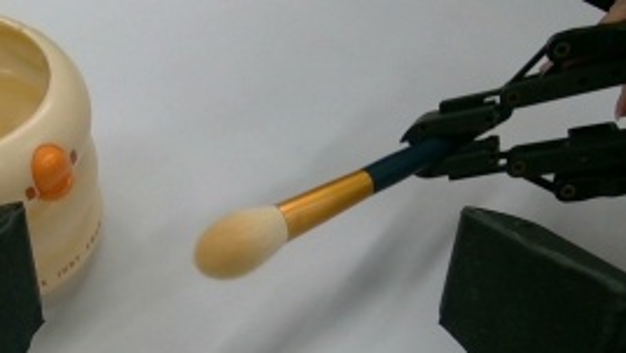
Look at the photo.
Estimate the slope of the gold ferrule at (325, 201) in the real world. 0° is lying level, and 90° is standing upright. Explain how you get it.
Ends: left (281, 223); right (371, 179)
Axis, right to left (right, down, forward): [-0.73, 0.32, -0.61]
Up: [0.26, -0.65, -0.72]
Result: 2 degrees.
